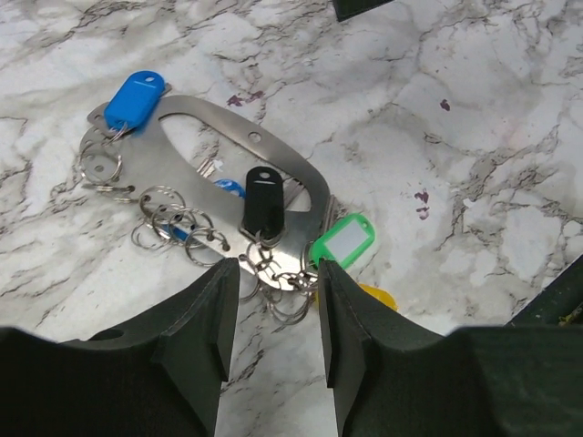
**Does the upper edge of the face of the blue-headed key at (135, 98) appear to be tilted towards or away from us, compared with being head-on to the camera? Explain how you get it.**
Normal (right, down, forward): x=0.23, y=-0.50, z=-0.84
Result: away

